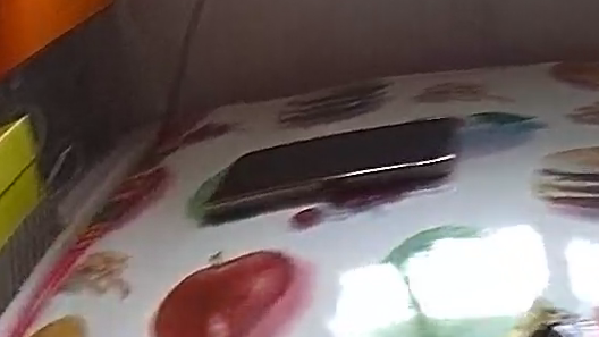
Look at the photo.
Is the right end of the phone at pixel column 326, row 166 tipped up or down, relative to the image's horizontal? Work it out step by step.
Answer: Ends: right column 457, row 144; left column 198, row 197
Result: up
